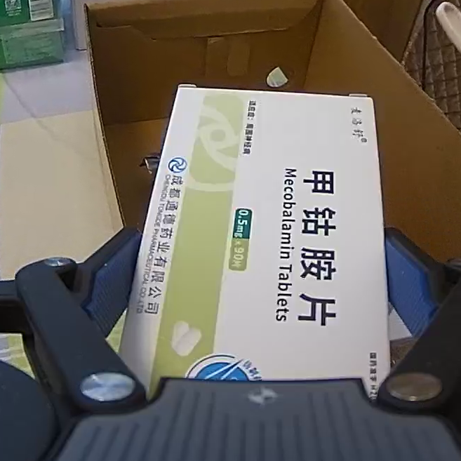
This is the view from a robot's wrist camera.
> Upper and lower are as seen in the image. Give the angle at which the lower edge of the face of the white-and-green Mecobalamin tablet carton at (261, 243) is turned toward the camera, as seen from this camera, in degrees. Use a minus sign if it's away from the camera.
28
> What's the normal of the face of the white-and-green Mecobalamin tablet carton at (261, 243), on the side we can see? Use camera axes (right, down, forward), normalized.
(-0.02, -0.49, -0.87)
